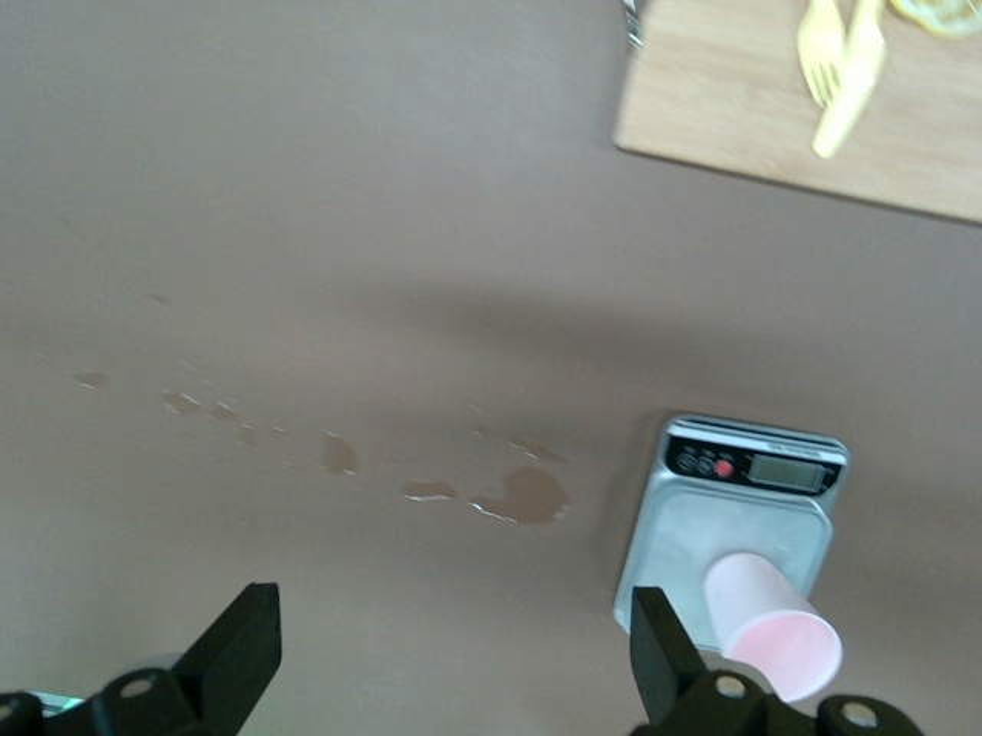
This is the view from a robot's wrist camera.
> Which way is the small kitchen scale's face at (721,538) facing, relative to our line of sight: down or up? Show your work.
Normal (right, down, forward): x=-0.05, y=0.27, z=-0.96
Result: Down.
